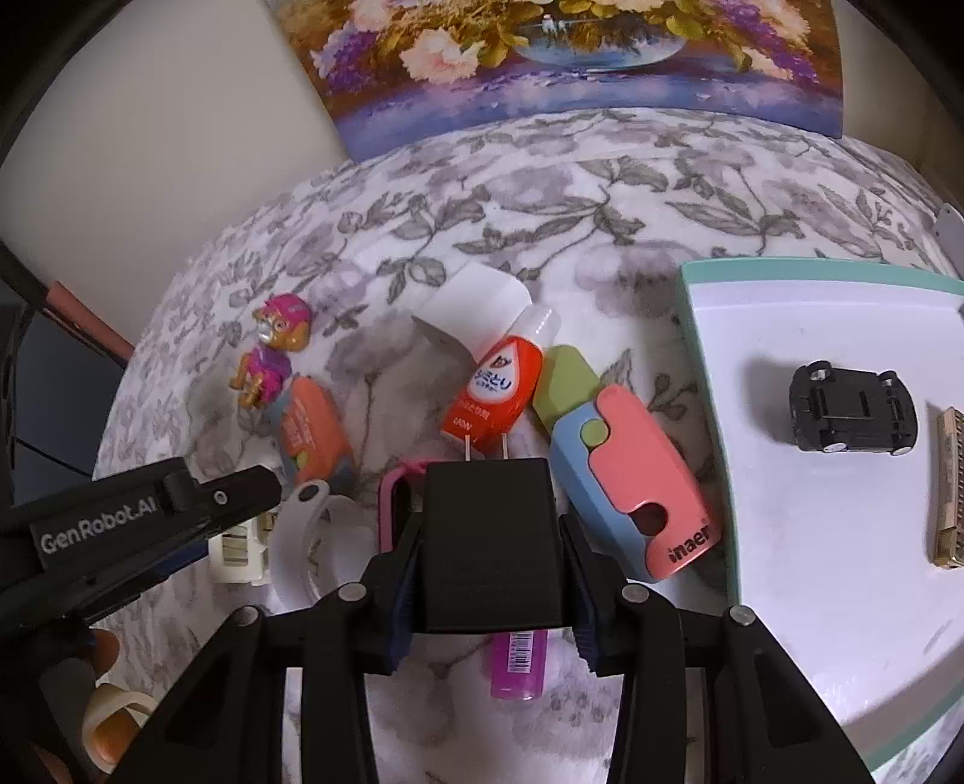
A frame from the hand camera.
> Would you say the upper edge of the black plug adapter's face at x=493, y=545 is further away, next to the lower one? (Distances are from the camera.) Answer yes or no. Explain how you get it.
Normal (right, down, forward): [-0.09, -0.64, -0.76]
Result: yes
